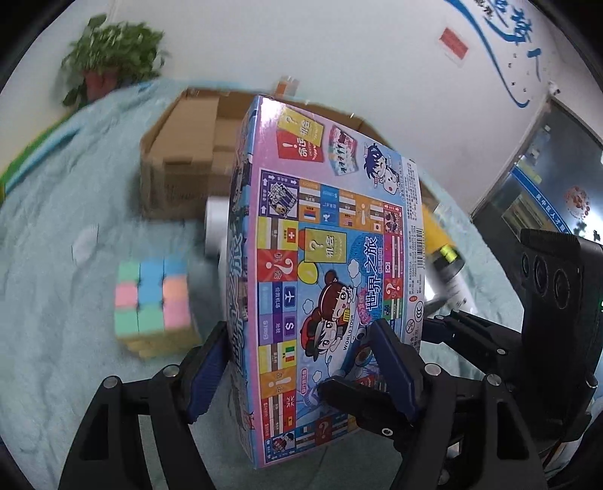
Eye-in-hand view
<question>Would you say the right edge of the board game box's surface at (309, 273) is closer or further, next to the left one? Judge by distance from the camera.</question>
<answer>further</answer>
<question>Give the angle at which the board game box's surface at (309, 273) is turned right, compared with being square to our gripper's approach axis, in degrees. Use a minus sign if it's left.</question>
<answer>31</answer>
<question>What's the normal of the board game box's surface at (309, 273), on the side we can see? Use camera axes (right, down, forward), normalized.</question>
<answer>x=0.50, y=-0.07, z=-0.86</answer>
